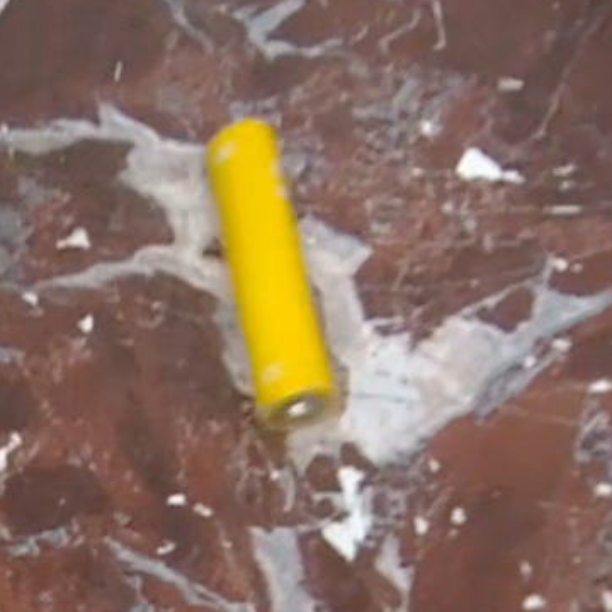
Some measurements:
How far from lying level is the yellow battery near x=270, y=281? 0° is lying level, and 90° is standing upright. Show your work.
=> Ends: upper x=234, y=124; lower x=304, y=428
Axis, lower to upper (right, down, forward): (-0.26, -0.85, 0.47)
Up: (0.19, -0.57, -0.80)
Result: 3 degrees.
